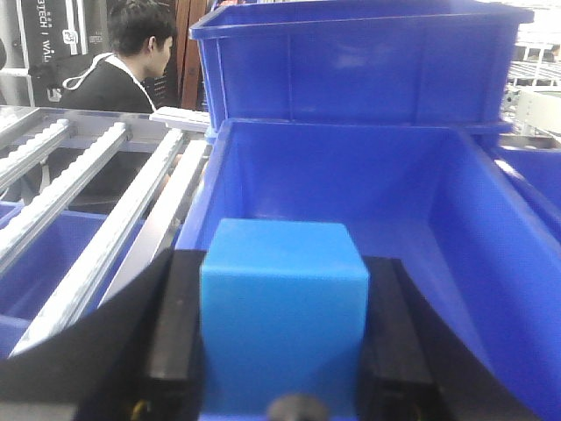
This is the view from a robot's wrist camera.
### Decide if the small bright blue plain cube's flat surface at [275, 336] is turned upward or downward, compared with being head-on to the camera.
Downward.

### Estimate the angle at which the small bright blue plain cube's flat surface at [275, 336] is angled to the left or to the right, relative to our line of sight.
To the left by 2°.

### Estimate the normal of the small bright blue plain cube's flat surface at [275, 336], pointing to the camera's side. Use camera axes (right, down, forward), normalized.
(-0.02, 0.40, -0.92)

